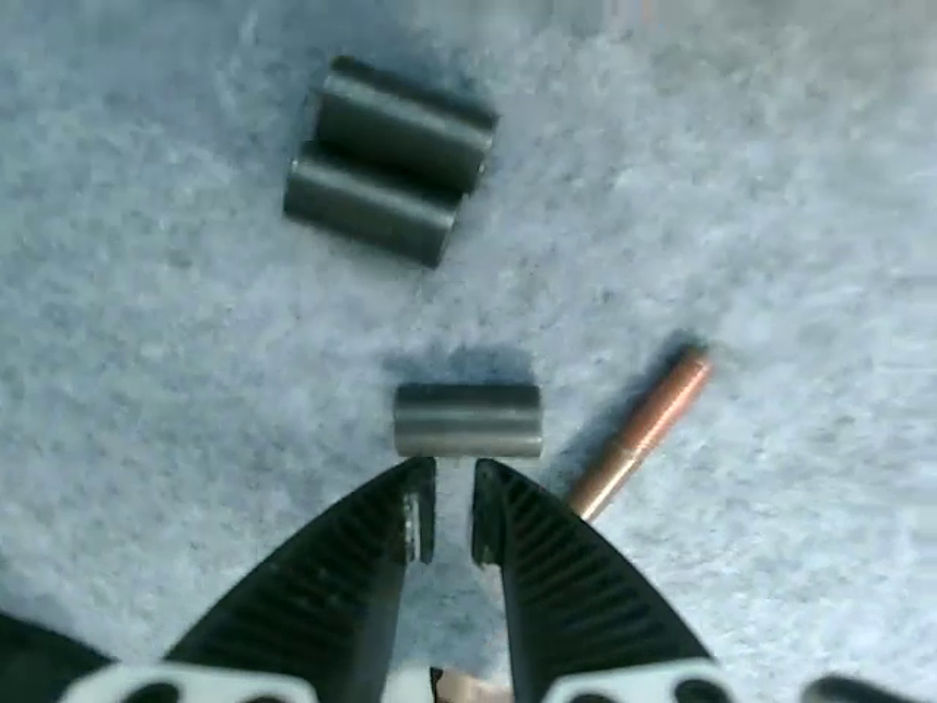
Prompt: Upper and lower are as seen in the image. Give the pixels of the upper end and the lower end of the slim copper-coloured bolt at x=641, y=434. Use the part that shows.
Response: x=708, y=354 and x=576, y=513

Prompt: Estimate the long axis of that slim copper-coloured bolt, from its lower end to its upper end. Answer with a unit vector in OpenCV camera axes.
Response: x=0.53, y=-0.78, z=-0.32

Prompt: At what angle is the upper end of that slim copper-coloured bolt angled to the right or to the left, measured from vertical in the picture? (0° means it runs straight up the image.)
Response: right by 40°

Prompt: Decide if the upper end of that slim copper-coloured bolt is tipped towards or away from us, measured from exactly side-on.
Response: towards

